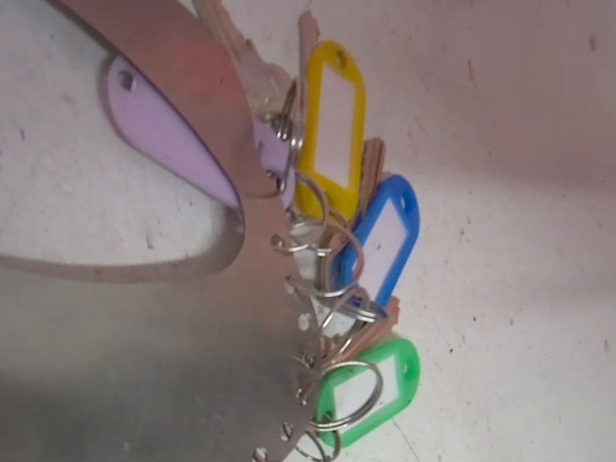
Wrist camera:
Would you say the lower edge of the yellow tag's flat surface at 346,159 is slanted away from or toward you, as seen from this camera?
toward
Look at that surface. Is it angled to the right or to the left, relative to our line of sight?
right
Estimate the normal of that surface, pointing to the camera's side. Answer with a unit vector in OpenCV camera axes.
x=0.67, y=-0.29, z=-0.69
